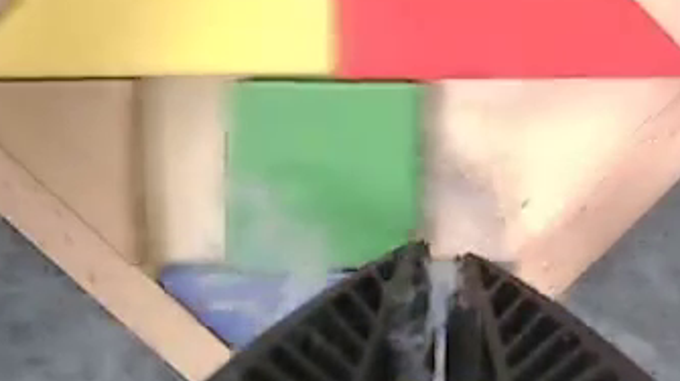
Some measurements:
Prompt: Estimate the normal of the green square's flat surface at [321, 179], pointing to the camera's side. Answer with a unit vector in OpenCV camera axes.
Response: (-0.05, 0.19, -0.98)

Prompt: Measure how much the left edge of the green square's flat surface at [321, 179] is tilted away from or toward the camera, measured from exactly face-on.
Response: Away from the camera by 4 degrees.

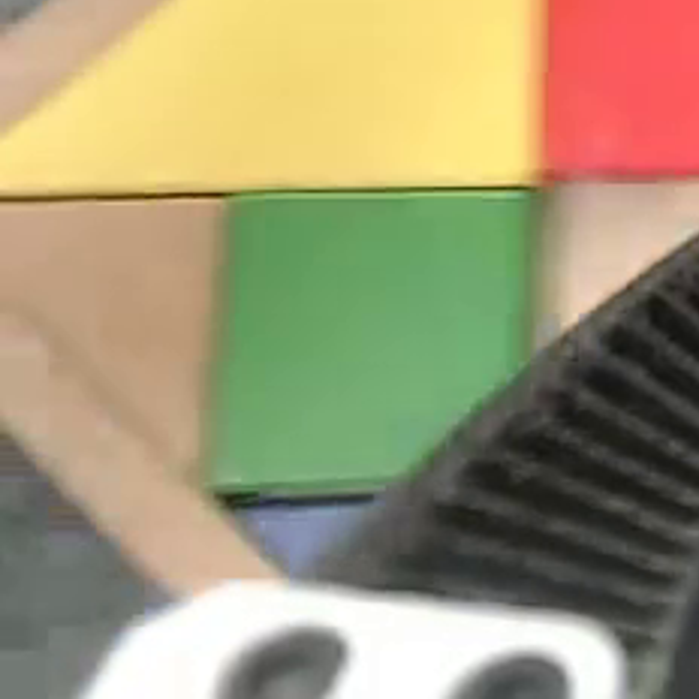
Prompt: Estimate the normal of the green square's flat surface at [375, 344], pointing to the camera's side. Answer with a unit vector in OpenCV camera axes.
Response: (-0.26, -0.02, -0.97)

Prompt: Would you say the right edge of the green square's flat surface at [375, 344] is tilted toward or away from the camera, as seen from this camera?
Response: Toward the camera.

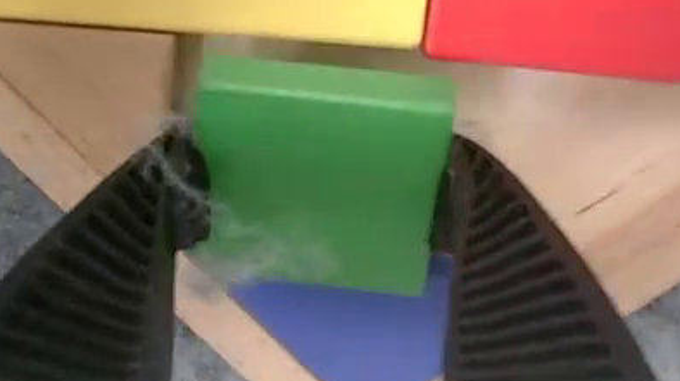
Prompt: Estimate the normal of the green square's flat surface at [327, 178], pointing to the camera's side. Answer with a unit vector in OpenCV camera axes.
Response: (-0.07, 0.54, -0.84)

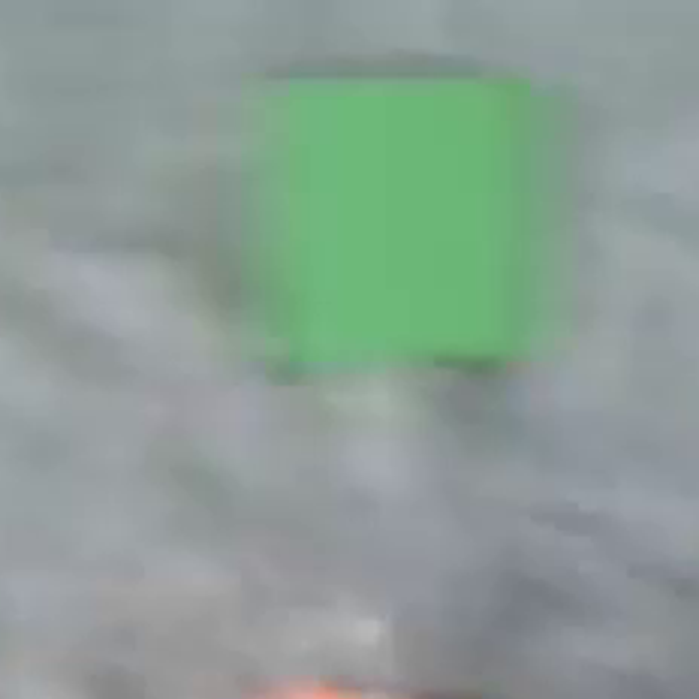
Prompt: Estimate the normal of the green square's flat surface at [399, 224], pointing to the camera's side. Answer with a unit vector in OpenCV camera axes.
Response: (0.07, 0.01, -1.00)

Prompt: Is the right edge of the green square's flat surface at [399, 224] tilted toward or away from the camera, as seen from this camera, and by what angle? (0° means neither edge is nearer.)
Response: Away from the camera by 6 degrees.

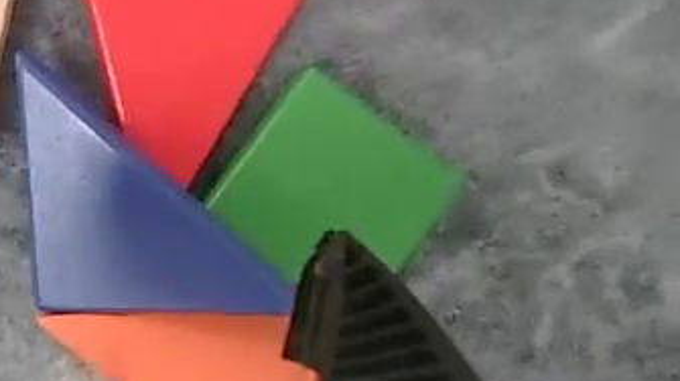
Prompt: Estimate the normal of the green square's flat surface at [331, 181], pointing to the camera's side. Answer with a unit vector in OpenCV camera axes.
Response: (0.27, 0.01, -0.96)

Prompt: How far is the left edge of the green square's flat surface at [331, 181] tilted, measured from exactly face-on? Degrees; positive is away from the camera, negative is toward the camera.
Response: -15

